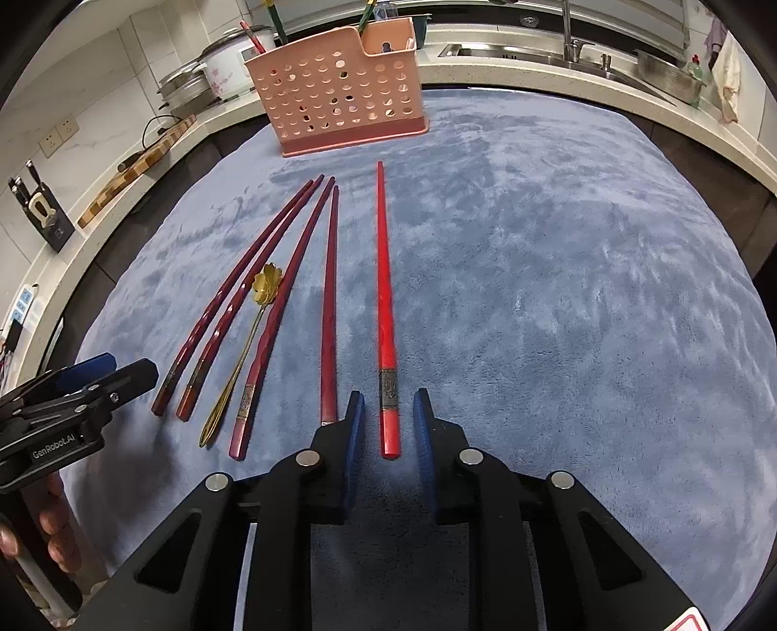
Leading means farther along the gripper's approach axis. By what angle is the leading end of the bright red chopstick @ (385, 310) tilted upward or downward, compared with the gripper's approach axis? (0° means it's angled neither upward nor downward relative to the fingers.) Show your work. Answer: Ends: upper (379, 161); lower (391, 459)
Axis, lower to upper (right, down, forward): x=-0.04, y=-0.81, z=0.58
Fingers: x=0.00, y=-0.22, z=0.98
Result: 42 degrees up
